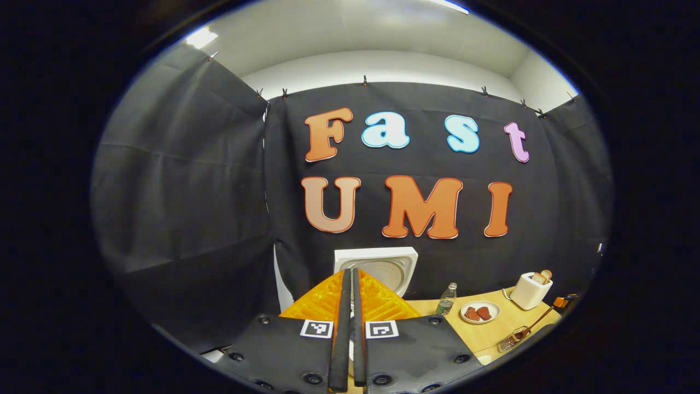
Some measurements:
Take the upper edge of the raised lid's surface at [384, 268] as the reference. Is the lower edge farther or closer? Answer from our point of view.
Farther
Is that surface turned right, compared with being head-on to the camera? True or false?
True
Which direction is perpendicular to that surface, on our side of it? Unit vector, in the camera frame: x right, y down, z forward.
(0.13, 0.22, -0.97)
